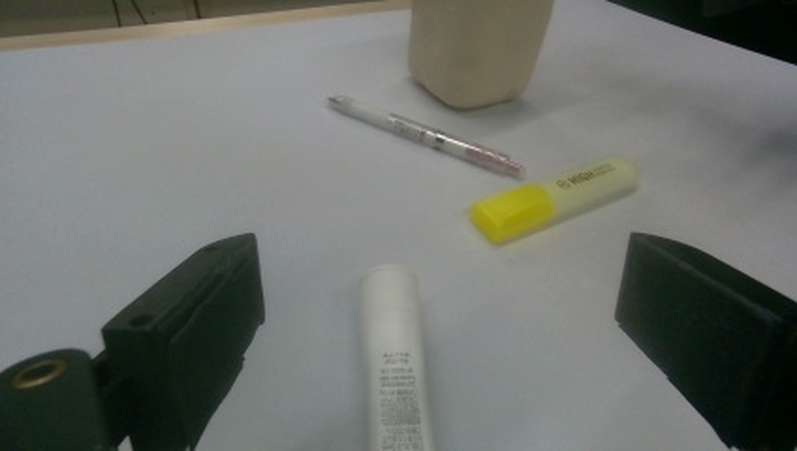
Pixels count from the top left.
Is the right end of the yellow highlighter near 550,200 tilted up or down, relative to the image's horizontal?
Up
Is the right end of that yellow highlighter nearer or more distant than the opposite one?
More distant
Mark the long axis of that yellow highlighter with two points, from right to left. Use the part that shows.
636,168 and 475,228
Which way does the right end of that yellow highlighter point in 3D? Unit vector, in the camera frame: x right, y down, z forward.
x=0.87, y=-0.29, z=0.40
